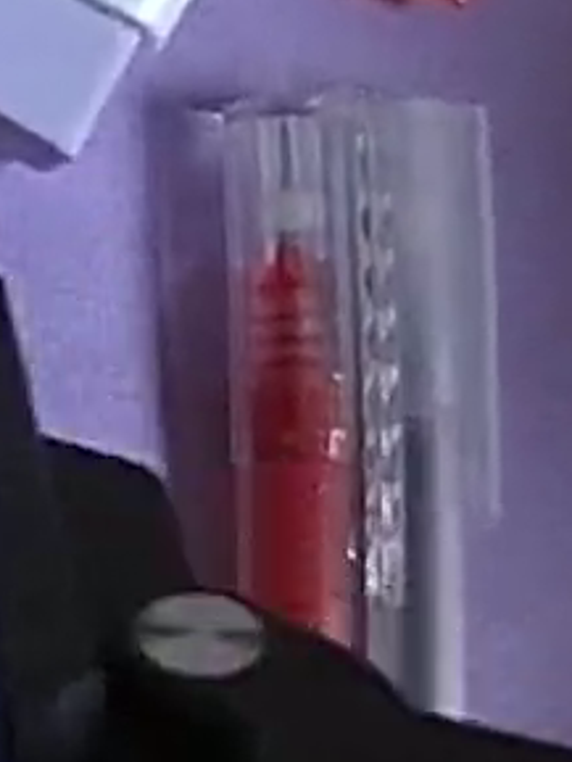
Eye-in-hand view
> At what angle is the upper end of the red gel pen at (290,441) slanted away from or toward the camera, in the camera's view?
Toward the camera by 3°
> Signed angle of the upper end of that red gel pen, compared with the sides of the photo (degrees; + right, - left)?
-3
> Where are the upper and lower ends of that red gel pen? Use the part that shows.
(278,236) and (298,646)
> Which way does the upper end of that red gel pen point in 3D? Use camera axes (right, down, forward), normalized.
x=-0.07, y=-1.00, z=-0.01
